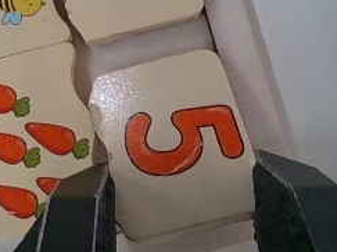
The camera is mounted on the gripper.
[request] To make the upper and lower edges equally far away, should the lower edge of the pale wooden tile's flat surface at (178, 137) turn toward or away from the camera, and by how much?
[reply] turn it 18 degrees away from the camera
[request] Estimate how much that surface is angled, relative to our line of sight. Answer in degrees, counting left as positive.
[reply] 2
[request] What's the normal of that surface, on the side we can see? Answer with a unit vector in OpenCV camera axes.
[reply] (-0.04, -0.33, -0.94)
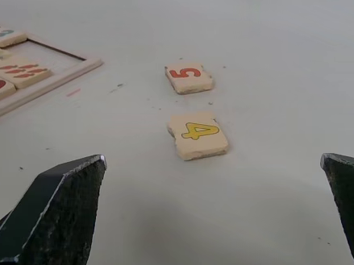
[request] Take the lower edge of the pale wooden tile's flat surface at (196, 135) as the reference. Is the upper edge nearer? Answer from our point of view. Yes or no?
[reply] no
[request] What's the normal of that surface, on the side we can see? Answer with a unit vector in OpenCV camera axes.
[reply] (-0.01, -0.80, -0.59)
